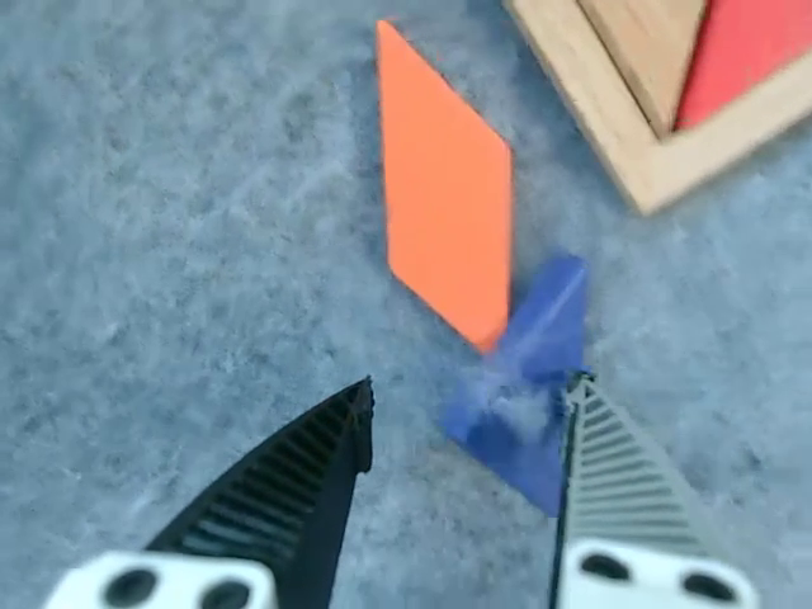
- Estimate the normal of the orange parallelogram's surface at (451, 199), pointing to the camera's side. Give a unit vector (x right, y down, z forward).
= x=-0.10, y=0.32, z=-0.94
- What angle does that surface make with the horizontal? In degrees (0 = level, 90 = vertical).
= 1°
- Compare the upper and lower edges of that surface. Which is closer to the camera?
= upper
